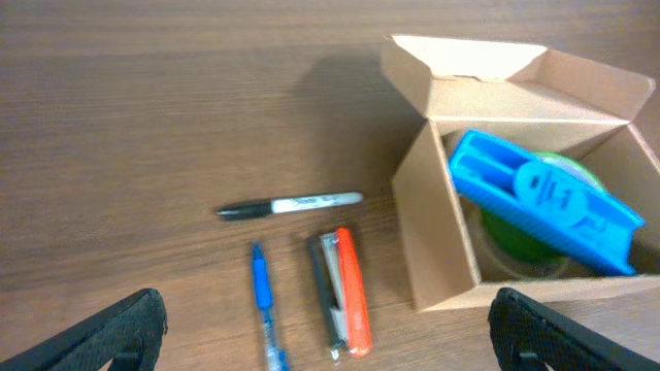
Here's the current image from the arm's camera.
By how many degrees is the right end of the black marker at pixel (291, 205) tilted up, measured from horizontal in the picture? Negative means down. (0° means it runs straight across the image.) 7
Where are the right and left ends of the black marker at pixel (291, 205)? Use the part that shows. (362, 196) and (217, 214)
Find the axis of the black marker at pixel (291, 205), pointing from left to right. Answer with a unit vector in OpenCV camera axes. x=0.97, y=-0.11, z=0.21
